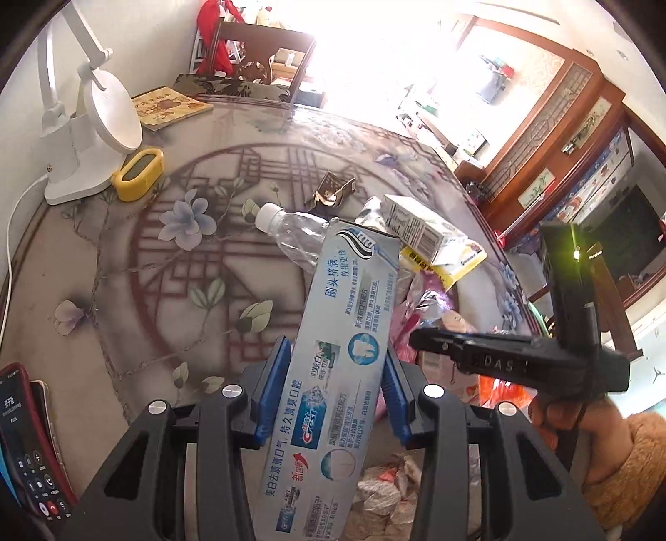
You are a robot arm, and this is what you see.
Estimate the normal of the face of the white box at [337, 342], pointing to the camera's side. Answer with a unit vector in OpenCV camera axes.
x=0.19, y=-0.42, z=-0.89
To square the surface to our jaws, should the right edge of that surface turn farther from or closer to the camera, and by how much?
Turn it 10 degrees closer to the camera
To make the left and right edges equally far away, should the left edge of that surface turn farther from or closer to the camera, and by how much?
Turn it 12 degrees farther from the camera
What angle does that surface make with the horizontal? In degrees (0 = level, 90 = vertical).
14 degrees
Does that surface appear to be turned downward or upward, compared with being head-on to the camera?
Upward
